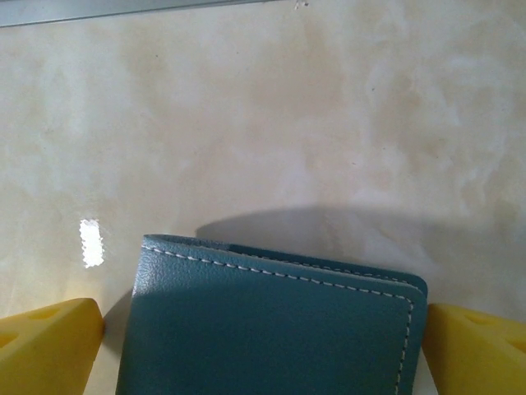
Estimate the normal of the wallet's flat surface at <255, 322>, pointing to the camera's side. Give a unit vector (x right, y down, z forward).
(-0.04, -0.01, -1.00)
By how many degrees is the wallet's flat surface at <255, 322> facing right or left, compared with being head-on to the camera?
4° left
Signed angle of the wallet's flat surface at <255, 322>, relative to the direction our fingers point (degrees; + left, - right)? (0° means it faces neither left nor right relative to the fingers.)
3
